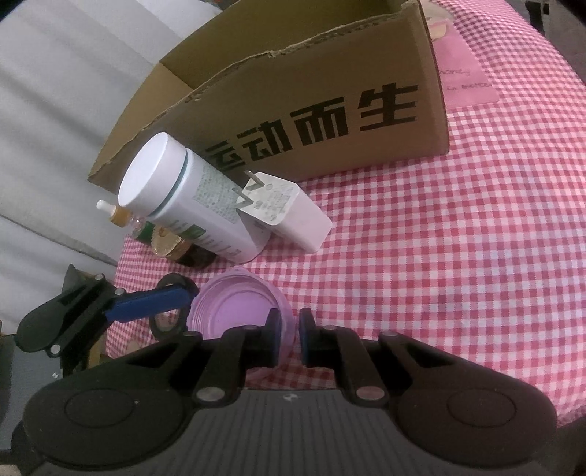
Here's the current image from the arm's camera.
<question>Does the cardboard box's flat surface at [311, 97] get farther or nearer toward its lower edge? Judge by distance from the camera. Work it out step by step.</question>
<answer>Normal (right, down, forward): (-0.07, 0.94, -0.34)
Result: farther</answer>
